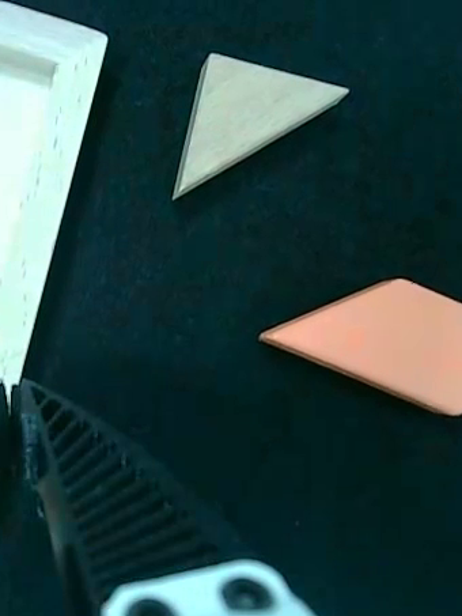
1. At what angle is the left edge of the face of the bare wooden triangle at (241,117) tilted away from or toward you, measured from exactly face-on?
Toward by 16°
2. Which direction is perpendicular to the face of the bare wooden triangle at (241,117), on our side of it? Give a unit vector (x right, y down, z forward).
[0.26, -0.04, -0.96]
